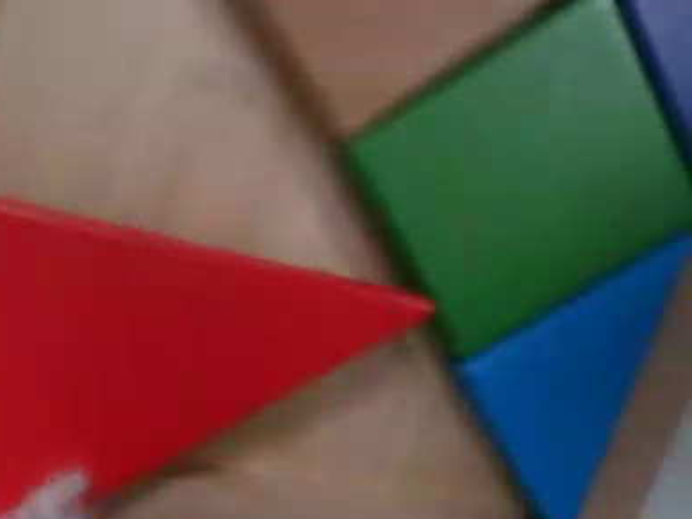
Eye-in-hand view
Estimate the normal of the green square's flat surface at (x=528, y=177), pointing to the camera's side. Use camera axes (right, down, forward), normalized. [0.22, 0.12, -0.97]
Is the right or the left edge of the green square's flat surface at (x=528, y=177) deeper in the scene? the right edge
